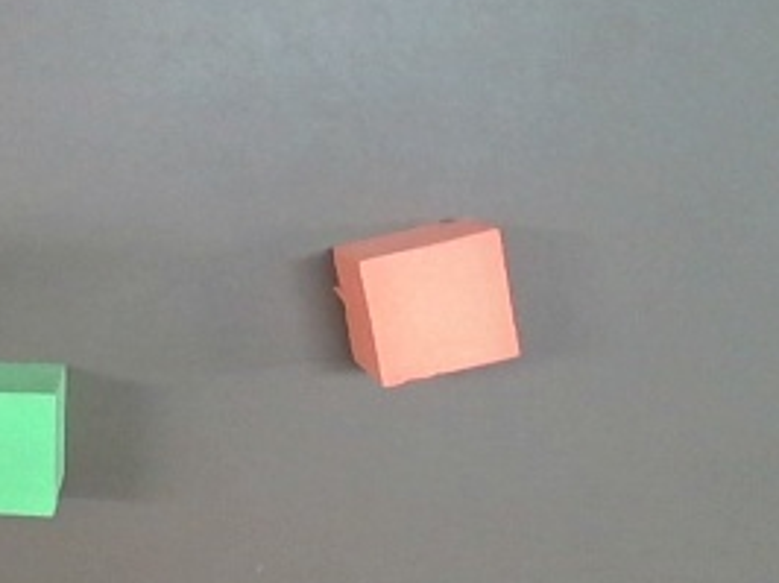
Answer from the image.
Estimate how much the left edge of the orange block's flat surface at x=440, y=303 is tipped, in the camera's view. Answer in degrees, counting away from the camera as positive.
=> -16
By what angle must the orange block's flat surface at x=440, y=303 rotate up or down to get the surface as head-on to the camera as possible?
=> turn it up by 9 deg
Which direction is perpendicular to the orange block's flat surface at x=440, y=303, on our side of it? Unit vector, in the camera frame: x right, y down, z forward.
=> [0.23, 0.14, -0.96]
